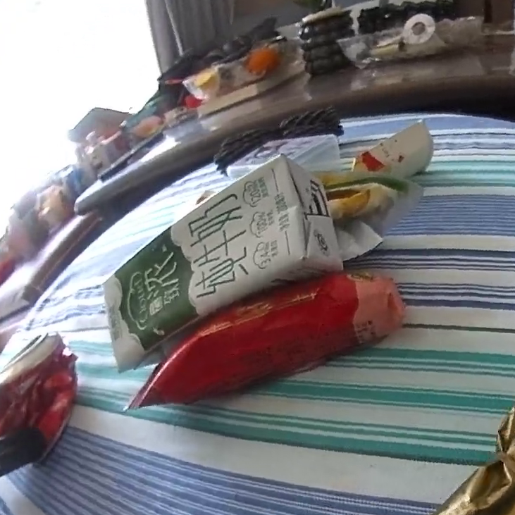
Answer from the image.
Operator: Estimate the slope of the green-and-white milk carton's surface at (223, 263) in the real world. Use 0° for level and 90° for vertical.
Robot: 41 deg
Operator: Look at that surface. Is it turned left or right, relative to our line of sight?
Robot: Left
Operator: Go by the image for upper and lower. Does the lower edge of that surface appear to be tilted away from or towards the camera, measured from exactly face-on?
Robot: Towards
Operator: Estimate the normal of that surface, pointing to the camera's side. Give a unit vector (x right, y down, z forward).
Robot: [-0.56, -0.23, -0.79]
